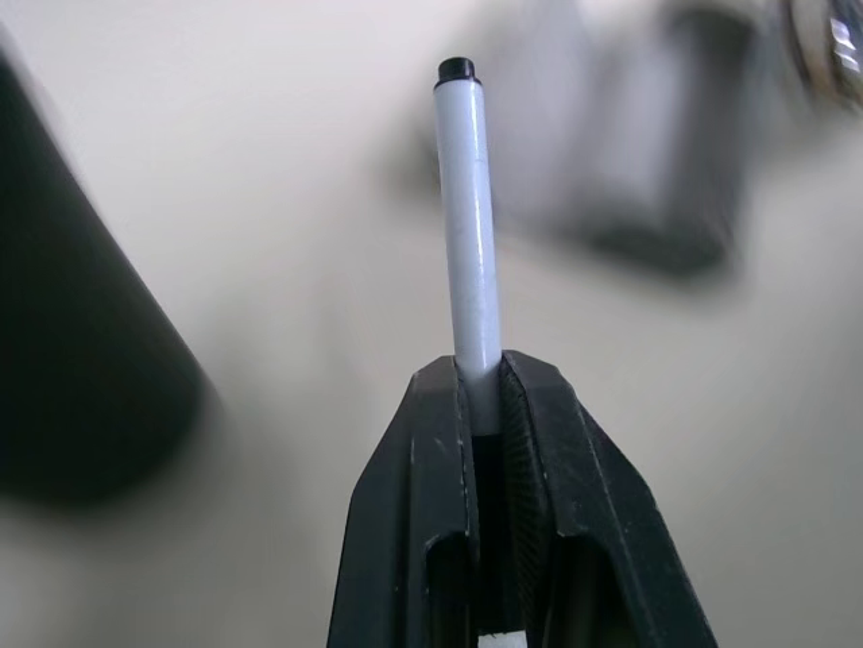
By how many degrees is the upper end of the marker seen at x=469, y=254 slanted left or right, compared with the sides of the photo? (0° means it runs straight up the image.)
left by 4°
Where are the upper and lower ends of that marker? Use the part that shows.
x=456, y=58 and x=482, y=435
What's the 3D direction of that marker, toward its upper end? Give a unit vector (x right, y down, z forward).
(-0.06, -1.00, 0.05)
